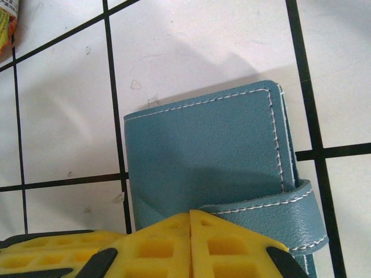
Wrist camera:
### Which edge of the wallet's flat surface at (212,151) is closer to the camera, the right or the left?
The right edge

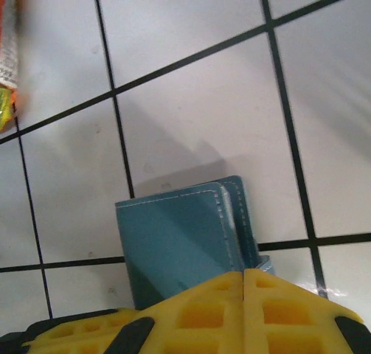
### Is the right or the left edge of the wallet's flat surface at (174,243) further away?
The left edge

